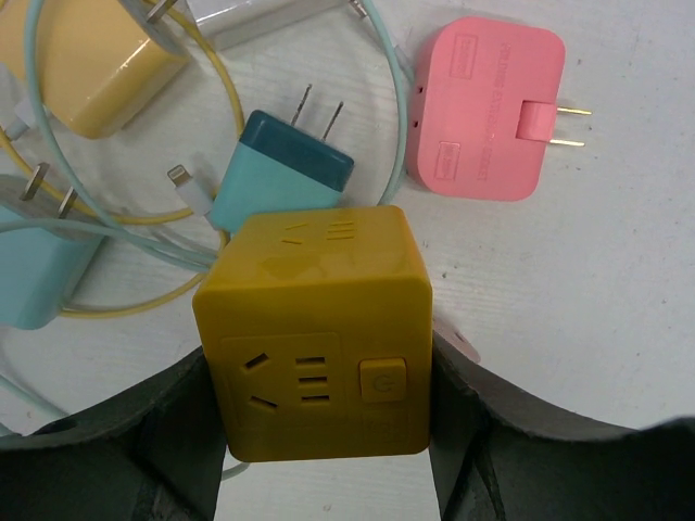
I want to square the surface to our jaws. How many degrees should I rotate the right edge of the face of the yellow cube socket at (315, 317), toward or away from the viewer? 0 deg
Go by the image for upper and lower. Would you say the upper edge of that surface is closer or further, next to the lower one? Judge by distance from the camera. closer
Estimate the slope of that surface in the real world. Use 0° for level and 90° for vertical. 8 deg
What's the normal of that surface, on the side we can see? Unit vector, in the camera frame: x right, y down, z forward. [0.00, 0.39, -0.92]
